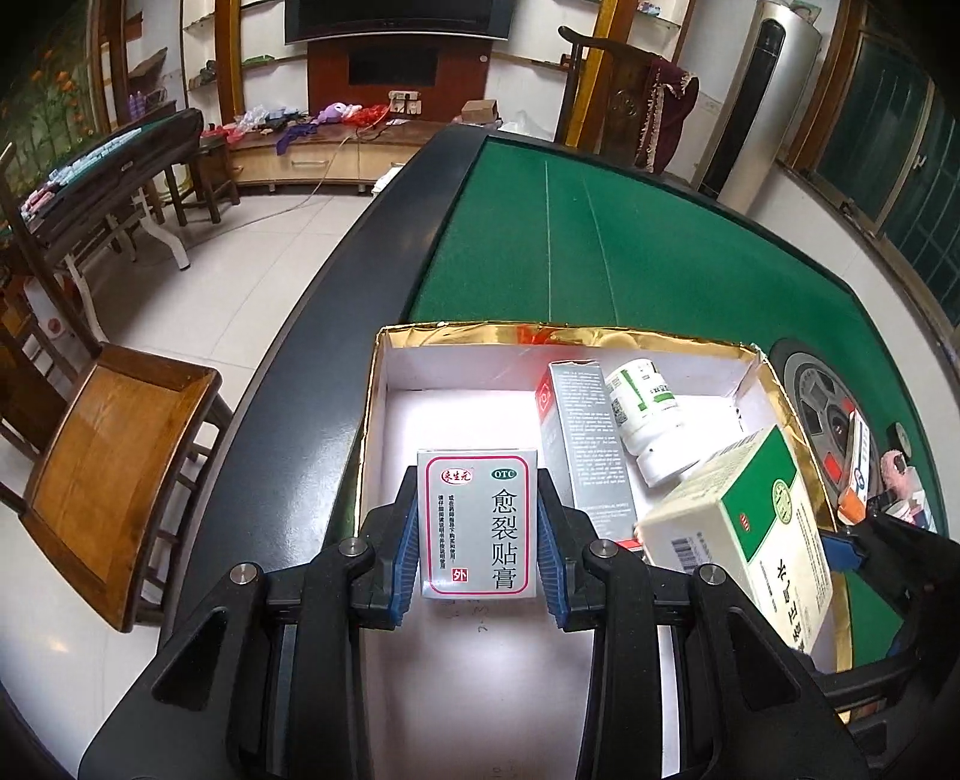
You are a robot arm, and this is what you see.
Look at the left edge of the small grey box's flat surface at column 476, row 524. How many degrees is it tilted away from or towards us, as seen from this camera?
2 degrees towards us.
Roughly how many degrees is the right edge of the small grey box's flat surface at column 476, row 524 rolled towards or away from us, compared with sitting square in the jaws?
1 degree away from us.
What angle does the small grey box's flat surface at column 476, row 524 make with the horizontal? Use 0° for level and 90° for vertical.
24 degrees.
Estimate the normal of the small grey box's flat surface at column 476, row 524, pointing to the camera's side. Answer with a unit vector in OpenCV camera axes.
x=0.04, y=-0.21, z=-0.98
